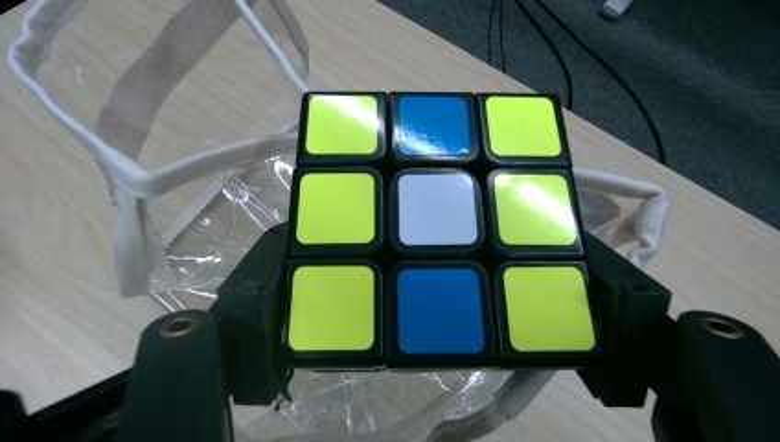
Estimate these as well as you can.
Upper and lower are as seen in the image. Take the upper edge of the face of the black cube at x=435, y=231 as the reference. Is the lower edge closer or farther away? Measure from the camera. closer
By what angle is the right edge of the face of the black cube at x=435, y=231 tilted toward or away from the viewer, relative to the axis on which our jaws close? toward by 1°
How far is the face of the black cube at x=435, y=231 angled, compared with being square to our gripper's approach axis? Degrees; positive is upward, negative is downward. 40
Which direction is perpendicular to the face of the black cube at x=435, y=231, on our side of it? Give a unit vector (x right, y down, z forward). (-0.01, -0.38, -0.93)
